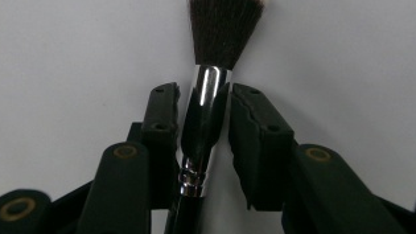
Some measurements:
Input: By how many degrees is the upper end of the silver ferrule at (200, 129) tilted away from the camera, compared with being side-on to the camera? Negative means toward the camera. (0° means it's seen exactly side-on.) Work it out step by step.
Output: Ends: upper (212, 66); lower (188, 196)
Axis, lower to upper (right, down, forward): (0.18, -0.98, -0.08)
Result: -8
